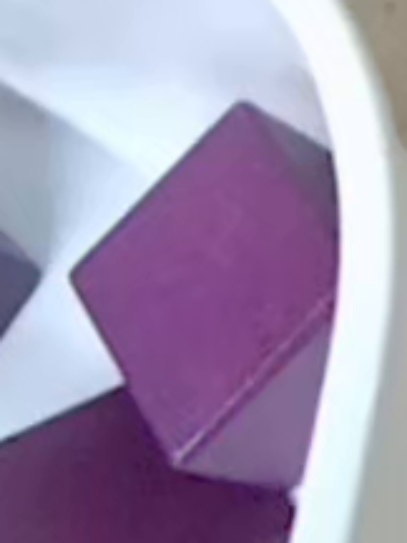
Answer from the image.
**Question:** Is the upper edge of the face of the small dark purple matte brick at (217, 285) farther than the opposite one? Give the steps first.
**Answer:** Normal (right, down, forward): [-0.49, -0.19, -0.85]
Result: yes

